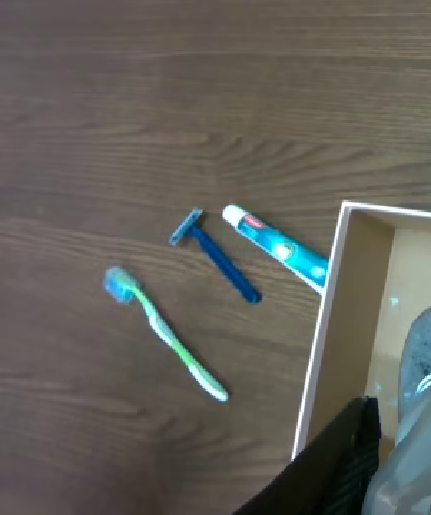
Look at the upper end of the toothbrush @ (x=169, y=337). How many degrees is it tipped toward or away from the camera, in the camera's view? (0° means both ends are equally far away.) 29 degrees away from the camera
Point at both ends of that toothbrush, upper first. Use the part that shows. (x=110, y=268) and (x=224, y=401)
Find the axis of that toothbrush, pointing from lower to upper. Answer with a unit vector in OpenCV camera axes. (-0.54, -0.64, 0.54)
